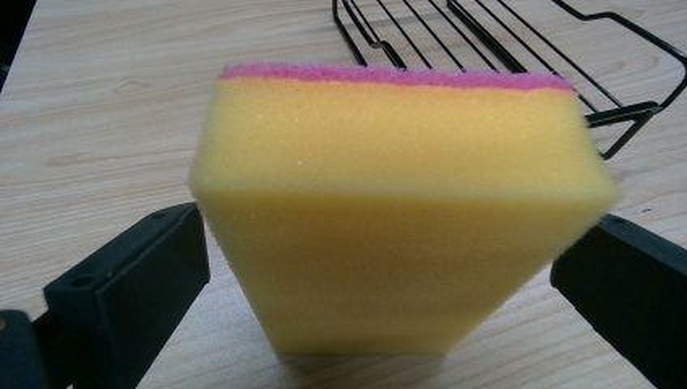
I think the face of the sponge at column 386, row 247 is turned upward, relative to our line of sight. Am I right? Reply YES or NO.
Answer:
NO
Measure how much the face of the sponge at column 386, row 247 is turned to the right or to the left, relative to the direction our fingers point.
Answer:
To the right by 1°.
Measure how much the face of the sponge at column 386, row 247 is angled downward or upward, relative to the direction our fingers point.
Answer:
Downward by 36°.
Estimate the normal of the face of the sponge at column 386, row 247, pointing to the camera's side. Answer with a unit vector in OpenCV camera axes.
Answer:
[0.02, 0.80, -0.60]
